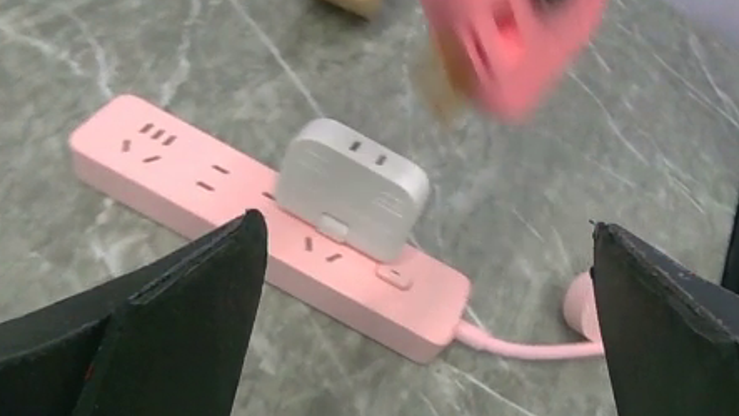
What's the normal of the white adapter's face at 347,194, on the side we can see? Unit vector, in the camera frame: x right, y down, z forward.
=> x=-0.39, y=0.65, z=-0.65
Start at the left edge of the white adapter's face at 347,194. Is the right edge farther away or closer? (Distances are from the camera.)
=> closer
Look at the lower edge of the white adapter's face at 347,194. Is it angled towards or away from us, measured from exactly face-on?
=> away
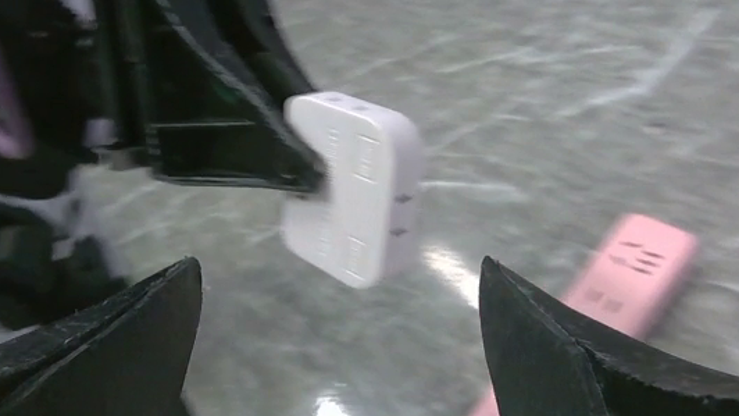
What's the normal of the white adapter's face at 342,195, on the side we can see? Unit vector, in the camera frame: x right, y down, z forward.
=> x=-0.63, y=0.23, z=-0.74
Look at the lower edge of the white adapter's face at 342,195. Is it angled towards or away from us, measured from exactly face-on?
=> away
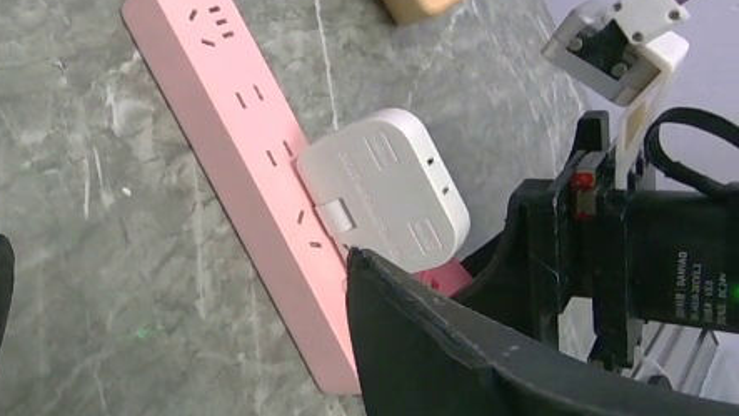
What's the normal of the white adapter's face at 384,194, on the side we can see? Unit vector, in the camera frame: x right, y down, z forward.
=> x=-0.44, y=0.37, z=-0.82
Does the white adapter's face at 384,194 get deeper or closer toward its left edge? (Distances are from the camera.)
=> deeper
